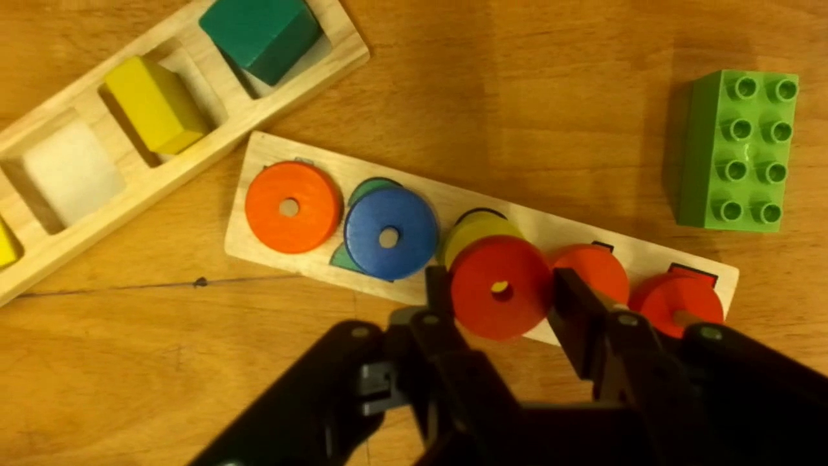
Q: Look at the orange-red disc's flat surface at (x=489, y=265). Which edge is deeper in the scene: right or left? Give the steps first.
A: Normal (right, down, forward): [0.07, 0.10, -0.99]
Result: the right edge
